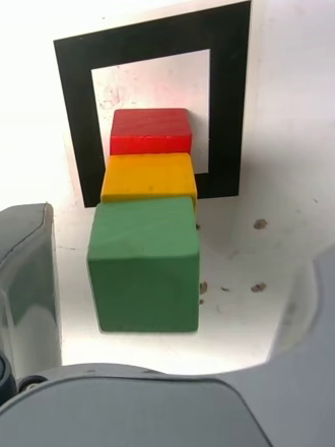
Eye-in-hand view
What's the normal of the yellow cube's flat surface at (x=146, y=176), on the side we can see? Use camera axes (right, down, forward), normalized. (0.02, -0.84, -0.54)
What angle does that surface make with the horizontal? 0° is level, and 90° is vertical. 89°.
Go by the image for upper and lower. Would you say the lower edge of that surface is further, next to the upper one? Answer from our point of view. No.
